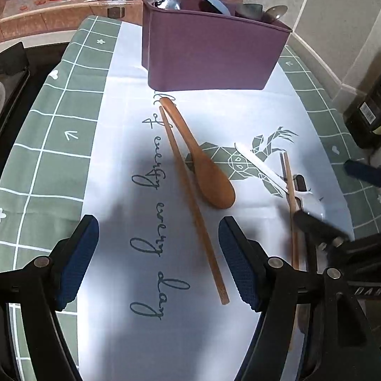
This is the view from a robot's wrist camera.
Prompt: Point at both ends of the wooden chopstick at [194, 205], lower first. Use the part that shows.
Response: [224, 304] and [159, 106]

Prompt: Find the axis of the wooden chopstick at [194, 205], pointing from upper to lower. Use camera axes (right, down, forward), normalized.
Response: [0.30, 0.88, -0.36]

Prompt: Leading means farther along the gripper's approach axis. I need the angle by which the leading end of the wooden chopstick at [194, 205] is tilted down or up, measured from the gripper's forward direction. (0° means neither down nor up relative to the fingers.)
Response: Up by 42°.

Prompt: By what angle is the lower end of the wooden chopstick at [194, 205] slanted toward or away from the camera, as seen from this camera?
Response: Toward the camera by 22°.

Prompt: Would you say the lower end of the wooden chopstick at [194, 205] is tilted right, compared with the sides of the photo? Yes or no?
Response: Yes.

